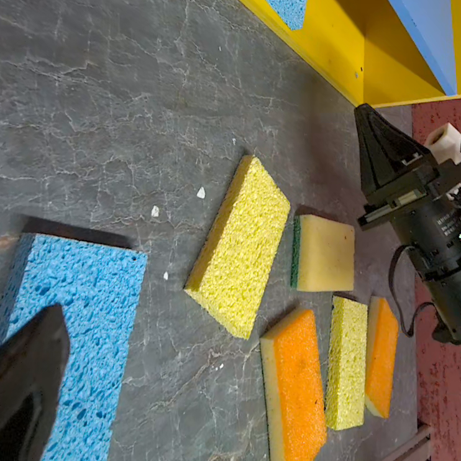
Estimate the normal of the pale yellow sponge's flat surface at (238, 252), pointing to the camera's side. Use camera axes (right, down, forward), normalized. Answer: [0.77, 0.04, -0.64]
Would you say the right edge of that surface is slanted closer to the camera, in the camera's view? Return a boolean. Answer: False
